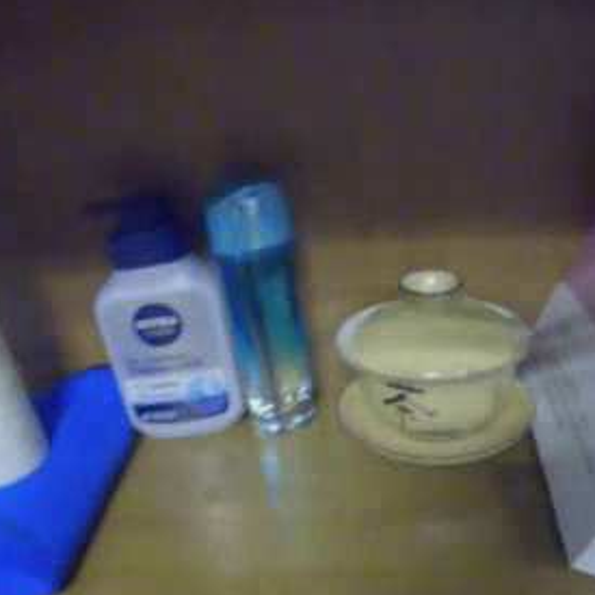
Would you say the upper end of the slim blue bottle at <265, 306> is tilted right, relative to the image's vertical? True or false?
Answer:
False.
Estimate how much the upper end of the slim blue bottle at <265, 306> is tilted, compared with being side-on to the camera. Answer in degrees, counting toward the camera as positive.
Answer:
23
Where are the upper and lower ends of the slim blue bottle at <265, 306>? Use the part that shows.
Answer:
<240, 182> and <292, 432>
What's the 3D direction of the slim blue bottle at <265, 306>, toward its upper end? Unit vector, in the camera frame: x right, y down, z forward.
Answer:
(-0.14, -0.92, -0.37)
